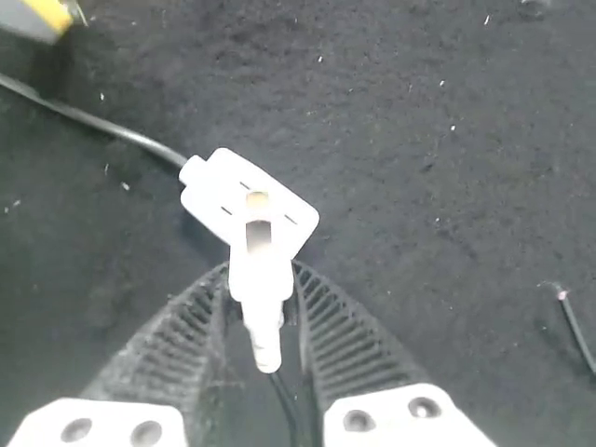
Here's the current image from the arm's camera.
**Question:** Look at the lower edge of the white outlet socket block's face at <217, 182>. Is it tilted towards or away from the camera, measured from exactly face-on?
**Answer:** towards the camera

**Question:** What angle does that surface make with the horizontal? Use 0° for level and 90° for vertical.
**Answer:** 12°

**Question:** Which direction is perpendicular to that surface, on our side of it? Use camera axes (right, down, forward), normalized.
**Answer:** [-0.01, -0.22, -0.98]

